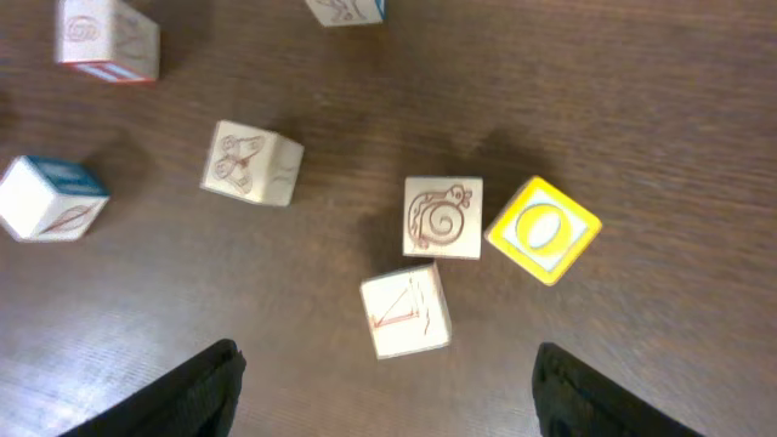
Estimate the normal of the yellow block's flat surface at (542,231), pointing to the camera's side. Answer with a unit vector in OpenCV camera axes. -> [-0.20, -0.01, -0.98]
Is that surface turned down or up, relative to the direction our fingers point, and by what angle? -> 25° up
